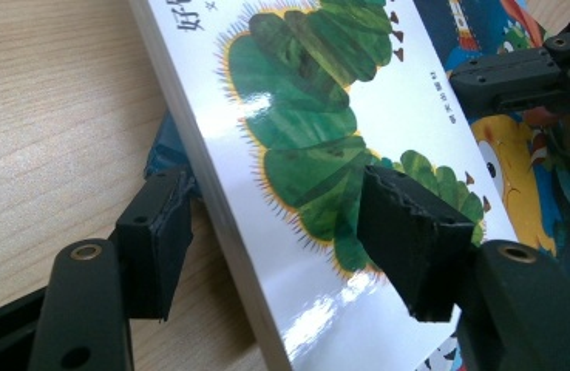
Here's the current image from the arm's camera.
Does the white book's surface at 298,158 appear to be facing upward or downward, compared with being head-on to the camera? Up
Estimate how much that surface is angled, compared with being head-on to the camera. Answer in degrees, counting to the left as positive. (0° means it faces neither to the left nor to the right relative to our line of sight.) -36
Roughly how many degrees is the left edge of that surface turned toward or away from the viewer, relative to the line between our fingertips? Toward by 26 deg
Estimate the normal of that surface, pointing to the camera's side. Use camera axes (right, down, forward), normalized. [0.54, -0.21, -0.82]
